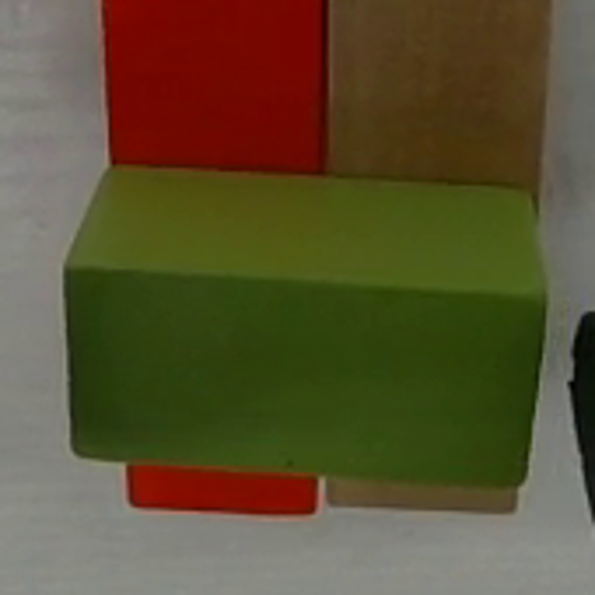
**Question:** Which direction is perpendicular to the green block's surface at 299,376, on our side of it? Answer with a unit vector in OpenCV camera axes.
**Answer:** [-0.10, 0.46, -0.88]

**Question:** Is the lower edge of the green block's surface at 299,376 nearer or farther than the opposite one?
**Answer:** farther

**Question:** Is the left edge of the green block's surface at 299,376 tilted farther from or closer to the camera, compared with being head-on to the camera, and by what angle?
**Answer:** 7 degrees farther

